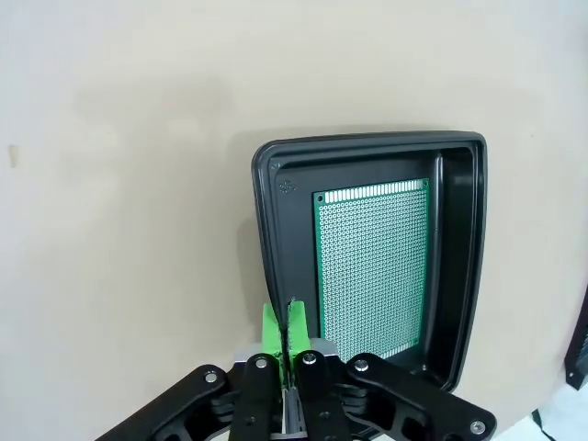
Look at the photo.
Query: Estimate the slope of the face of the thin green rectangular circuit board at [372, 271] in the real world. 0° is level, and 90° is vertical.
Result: 4 degrees
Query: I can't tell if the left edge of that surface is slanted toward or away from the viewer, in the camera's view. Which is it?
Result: toward
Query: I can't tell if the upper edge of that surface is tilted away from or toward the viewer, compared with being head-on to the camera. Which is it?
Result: toward
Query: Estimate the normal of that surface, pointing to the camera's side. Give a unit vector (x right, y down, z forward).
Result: (0.33, 0.21, -0.92)
